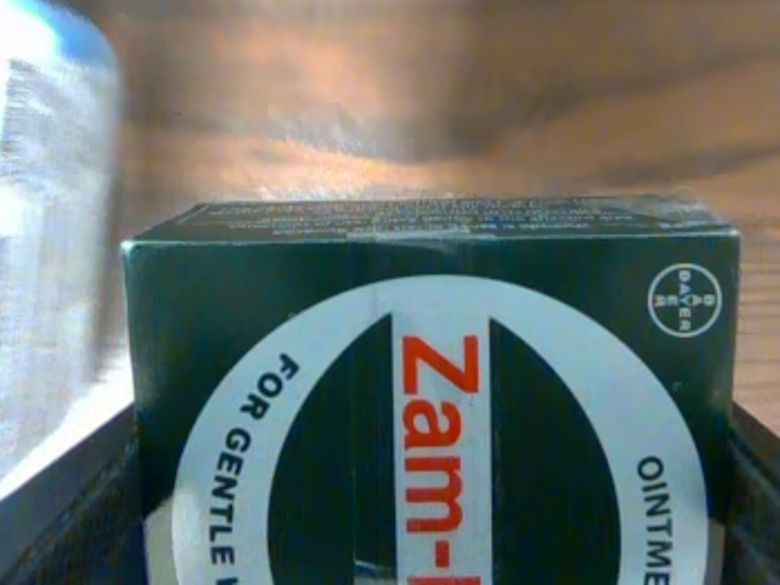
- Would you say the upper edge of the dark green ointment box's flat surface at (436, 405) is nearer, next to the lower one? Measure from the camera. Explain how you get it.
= Normal (right, down, forward): [-0.06, 0.18, -0.98]
Result: Yes
